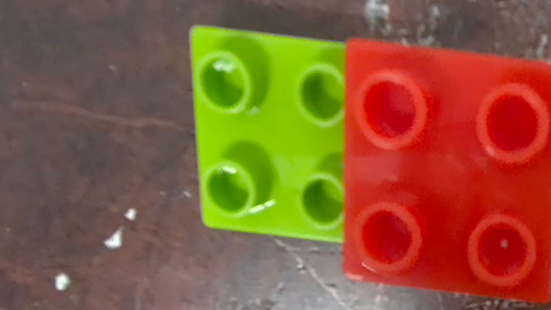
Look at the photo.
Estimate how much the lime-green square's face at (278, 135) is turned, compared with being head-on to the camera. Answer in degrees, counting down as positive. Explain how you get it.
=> Normal (right, down, forward): (-0.46, 0.11, -0.88)
Result: 5
